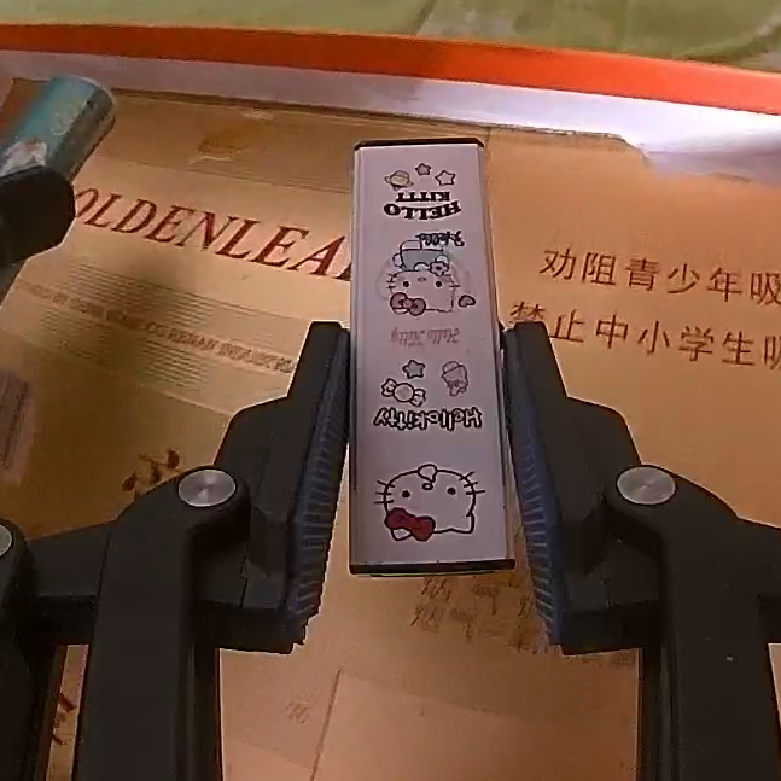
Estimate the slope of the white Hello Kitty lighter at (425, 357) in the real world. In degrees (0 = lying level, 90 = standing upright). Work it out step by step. Ends: upper (420, 140); lower (431, 571)
Axis, lower to upper (right, down, forward): [0.00, -0.96, 0.27]
Up: [-0.24, -0.24, -0.94]
Result: 1 degree
